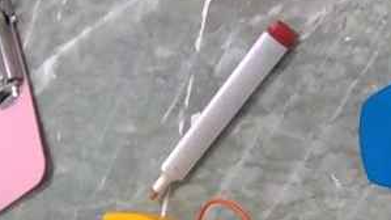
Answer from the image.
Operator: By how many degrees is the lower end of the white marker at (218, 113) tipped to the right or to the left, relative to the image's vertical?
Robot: 38° to the left
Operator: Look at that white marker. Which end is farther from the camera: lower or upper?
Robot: the lower end
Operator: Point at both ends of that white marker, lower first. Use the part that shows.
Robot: (152, 199) and (287, 25)
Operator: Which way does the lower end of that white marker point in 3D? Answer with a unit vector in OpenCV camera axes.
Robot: (-0.57, 0.75, 0.33)
